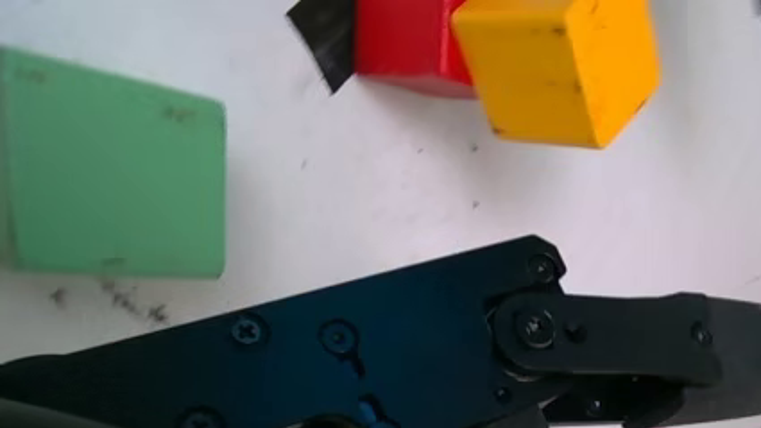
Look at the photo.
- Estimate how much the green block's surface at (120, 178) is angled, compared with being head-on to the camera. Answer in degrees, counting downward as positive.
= 3
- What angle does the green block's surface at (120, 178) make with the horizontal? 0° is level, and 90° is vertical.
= 1 deg
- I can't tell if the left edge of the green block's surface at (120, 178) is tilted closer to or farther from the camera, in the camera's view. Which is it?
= closer
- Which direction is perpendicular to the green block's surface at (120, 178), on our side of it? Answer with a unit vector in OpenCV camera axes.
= [0.63, 0.09, -0.77]
